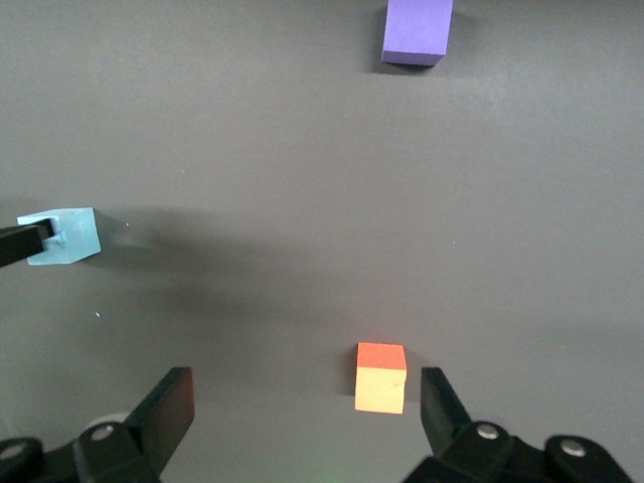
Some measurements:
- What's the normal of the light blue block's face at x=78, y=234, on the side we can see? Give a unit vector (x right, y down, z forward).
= x=0.98, y=-0.04, z=-0.20
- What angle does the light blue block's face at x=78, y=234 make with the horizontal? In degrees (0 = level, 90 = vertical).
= 86 deg
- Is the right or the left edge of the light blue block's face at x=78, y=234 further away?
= the right edge
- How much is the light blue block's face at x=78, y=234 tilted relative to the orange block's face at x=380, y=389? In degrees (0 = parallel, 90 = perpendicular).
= 85 deg
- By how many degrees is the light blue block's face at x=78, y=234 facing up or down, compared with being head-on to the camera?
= 4 deg up
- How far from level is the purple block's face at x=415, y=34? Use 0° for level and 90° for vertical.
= 1 deg
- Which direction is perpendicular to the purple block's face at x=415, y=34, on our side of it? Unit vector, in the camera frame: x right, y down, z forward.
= x=-0.12, y=0.25, z=-0.96
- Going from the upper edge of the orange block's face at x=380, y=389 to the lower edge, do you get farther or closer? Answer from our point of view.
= farther
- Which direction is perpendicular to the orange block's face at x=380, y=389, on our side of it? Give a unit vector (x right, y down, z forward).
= x=-0.10, y=0.19, z=-0.98
